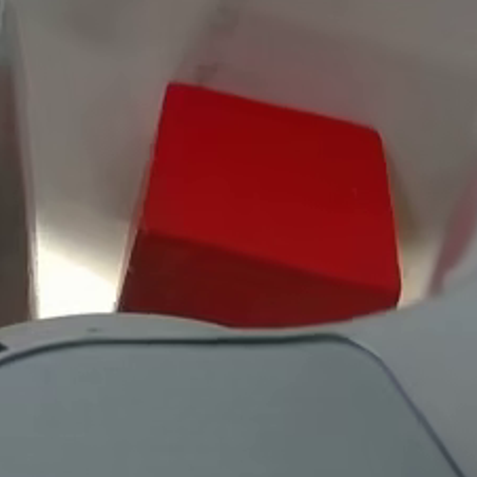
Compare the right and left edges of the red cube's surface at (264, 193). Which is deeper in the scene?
right

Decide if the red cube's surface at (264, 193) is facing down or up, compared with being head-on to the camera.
up

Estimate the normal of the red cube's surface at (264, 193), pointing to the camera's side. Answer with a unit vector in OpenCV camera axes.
x=0.25, y=-0.75, z=-0.61

